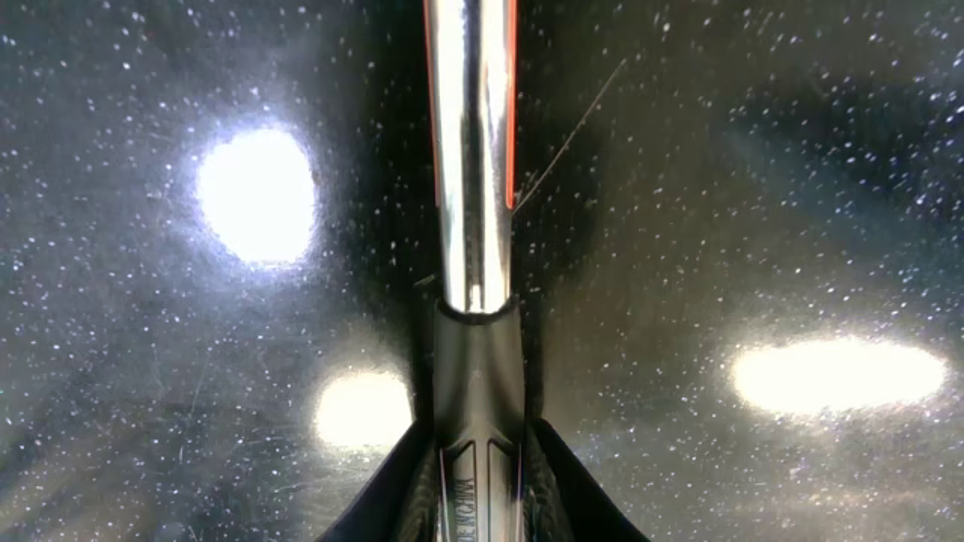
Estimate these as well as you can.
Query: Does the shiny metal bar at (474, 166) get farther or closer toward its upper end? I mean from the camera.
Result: closer
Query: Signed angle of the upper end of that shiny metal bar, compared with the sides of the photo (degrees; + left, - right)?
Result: 1
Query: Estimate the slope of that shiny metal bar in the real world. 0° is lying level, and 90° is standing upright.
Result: 1 deg
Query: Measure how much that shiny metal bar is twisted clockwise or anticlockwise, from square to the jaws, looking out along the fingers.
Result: 2 deg anticlockwise
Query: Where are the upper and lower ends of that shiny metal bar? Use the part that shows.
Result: (470, 0) and (478, 313)
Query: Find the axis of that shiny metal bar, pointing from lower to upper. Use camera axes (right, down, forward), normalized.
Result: x=-0.02, y=-0.89, z=-0.47
